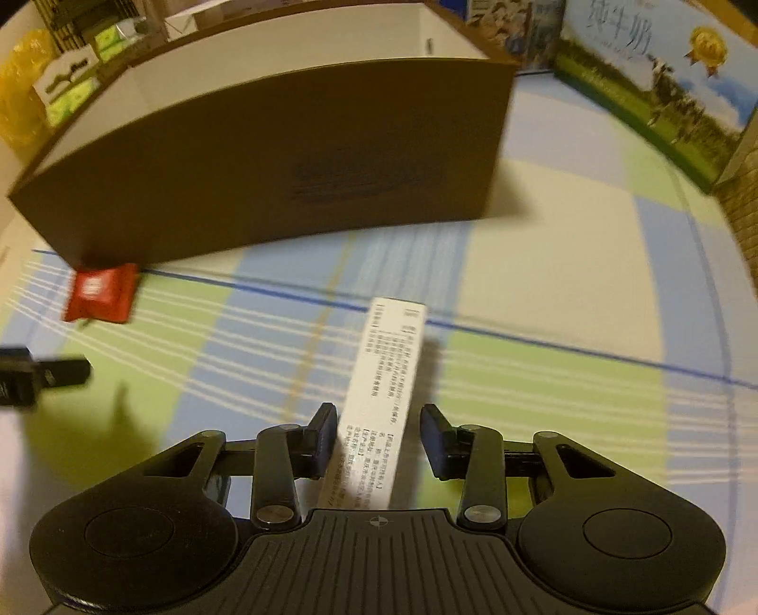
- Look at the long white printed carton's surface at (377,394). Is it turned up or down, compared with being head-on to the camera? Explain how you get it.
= Normal (right, down, forward): (-0.01, -0.51, -0.86)
Result: up
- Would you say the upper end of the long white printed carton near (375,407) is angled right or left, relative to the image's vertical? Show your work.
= Ends: upper (398,298); lower (351,515)
Result: right
